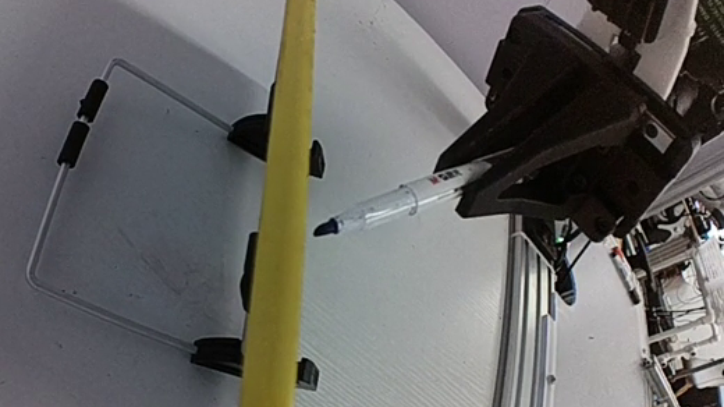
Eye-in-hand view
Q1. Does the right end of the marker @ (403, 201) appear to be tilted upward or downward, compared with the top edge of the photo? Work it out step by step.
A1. Ends: right (491, 165); left (315, 236)
Result: up

